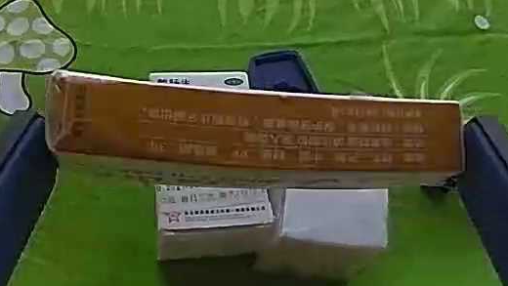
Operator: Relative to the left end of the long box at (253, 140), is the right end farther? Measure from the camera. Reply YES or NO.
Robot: YES
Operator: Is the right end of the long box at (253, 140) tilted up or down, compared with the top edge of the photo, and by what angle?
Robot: 5 degrees down
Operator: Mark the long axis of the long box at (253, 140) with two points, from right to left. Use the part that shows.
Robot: (463, 149) and (44, 115)
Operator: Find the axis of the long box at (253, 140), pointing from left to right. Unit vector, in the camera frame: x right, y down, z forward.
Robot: (0.99, 0.08, 0.14)
